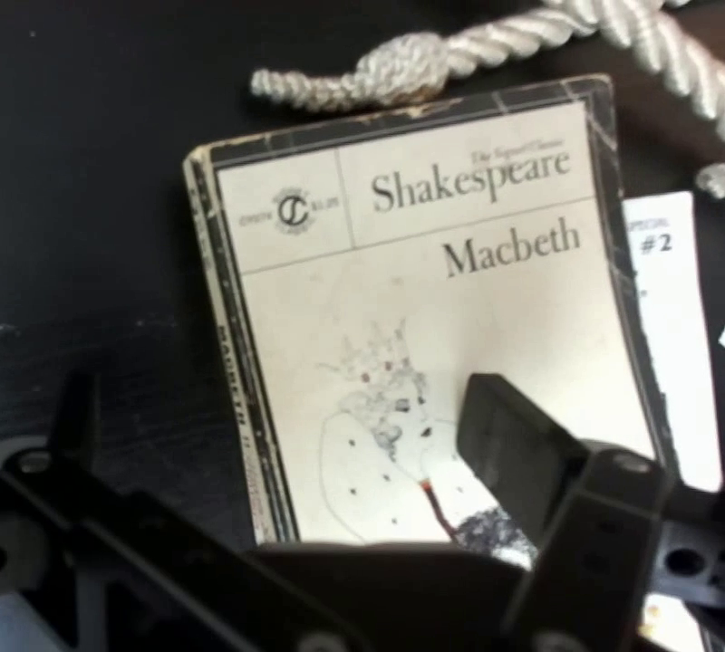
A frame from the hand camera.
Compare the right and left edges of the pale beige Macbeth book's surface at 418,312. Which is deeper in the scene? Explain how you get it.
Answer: Normal (right, down, forward): [0.45, 0.01, -0.89]
Result: Right
